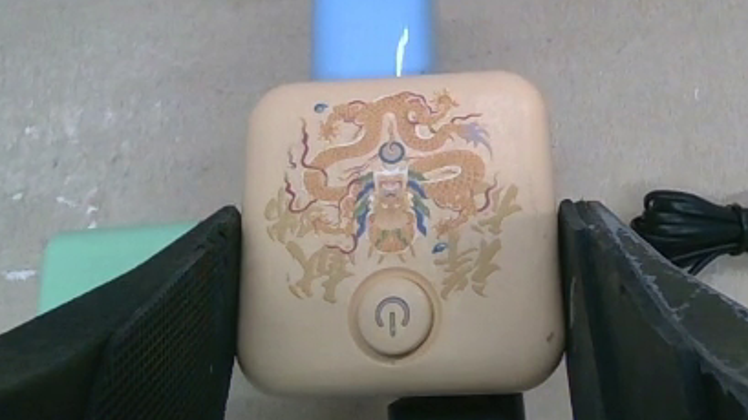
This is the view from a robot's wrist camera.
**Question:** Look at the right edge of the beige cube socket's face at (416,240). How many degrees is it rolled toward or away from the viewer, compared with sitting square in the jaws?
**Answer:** Toward by 4°.

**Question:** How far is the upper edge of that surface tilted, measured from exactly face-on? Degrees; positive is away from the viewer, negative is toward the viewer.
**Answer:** 7

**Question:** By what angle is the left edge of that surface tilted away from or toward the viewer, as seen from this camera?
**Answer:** Away by 6°.

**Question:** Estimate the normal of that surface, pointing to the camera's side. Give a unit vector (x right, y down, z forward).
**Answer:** [-0.16, -0.16, -0.98]

